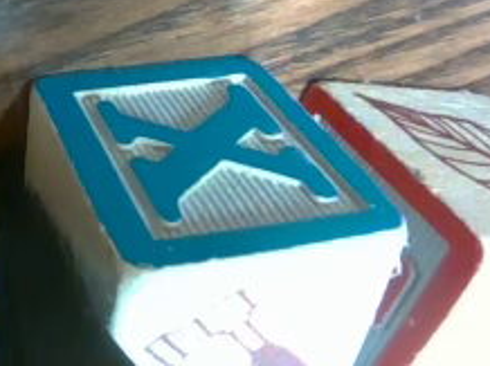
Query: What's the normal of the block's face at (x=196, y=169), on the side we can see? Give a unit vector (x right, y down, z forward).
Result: [0.27, -0.70, -0.66]
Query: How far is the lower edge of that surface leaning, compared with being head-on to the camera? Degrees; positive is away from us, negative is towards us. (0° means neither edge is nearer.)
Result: -47
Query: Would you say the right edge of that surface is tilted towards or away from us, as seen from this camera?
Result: away from us
